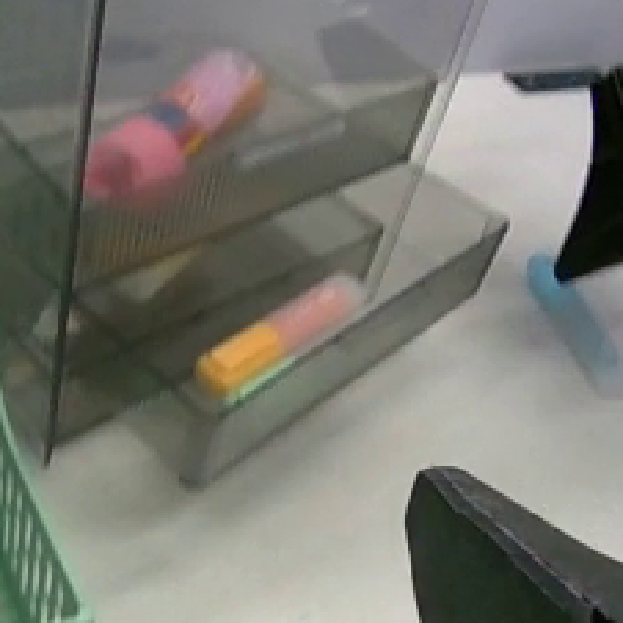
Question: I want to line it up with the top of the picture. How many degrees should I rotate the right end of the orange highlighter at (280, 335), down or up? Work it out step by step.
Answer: Ends: right (361, 284); left (200, 385)
Result: turn it down by 32°

